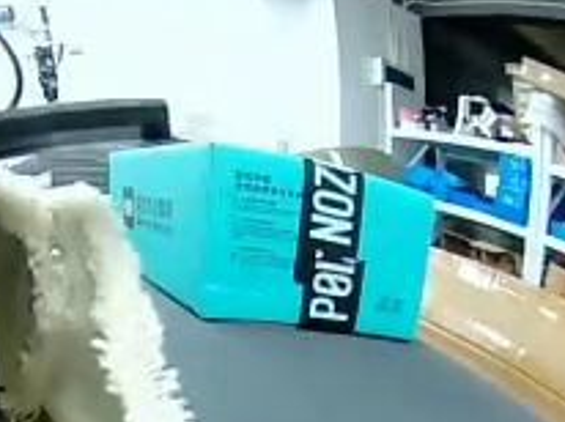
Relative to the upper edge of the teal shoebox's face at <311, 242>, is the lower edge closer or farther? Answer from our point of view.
Farther
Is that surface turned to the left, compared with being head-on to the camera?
Nope
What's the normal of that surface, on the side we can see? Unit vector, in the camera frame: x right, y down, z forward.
[0.47, 0.09, -0.88]
